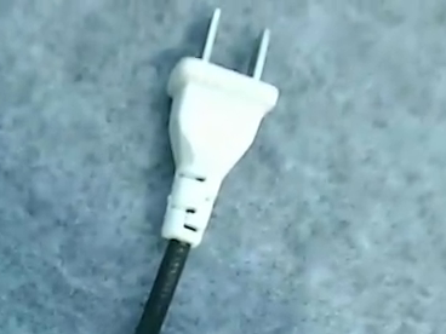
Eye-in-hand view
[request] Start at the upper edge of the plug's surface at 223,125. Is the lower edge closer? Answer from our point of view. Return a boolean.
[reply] True
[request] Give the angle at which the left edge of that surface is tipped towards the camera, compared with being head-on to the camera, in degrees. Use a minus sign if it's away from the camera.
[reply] 16
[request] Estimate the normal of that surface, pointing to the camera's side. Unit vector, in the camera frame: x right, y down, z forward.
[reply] x=0.28, y=-0.08, z=-0.96
